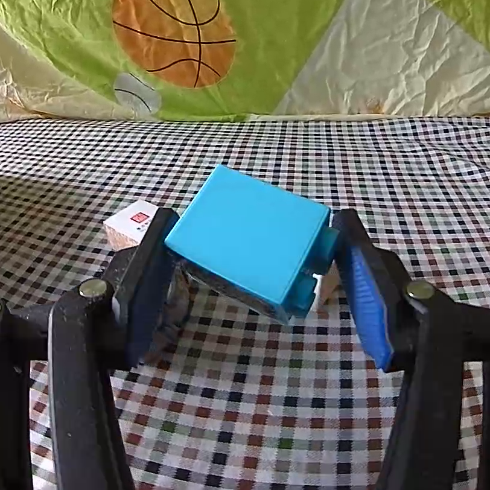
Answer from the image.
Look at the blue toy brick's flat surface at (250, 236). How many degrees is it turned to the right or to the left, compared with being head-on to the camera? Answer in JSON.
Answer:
{"direction": "left", "degrees": 5}
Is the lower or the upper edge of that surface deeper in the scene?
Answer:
upper
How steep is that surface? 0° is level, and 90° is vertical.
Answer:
29 degrees
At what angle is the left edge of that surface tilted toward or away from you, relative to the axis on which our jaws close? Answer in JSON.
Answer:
{"direction": "away", "degrees": 5}
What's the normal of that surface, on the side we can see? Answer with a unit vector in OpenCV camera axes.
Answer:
[-0.10, -0.36, -0.93]
